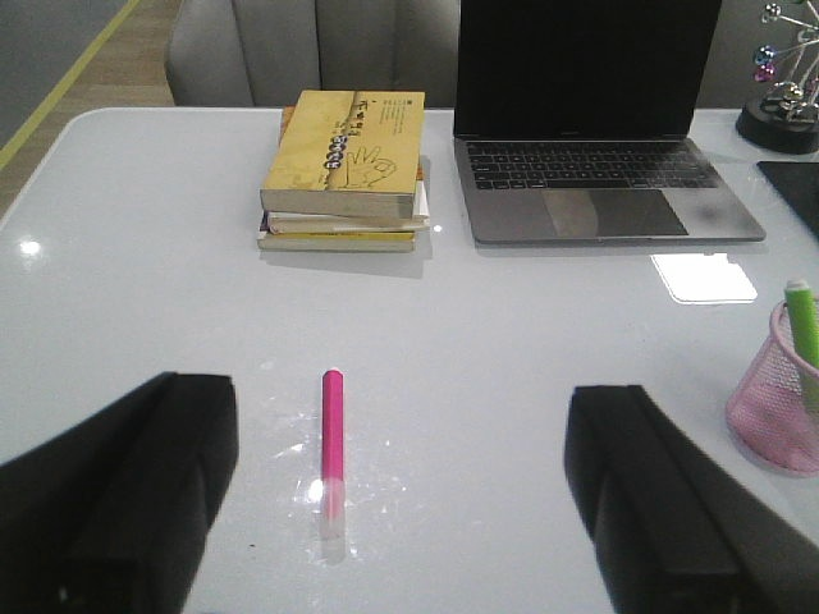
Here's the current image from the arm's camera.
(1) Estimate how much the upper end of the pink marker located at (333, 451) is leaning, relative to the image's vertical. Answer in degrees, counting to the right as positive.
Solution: -1
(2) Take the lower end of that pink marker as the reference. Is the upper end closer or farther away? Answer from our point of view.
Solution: Farther away.
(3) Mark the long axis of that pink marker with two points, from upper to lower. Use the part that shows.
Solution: (332, 370) and (334, 538)
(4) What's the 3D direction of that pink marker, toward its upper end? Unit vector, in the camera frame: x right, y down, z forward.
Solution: x=-0.09, y=-0.80, z=0.59
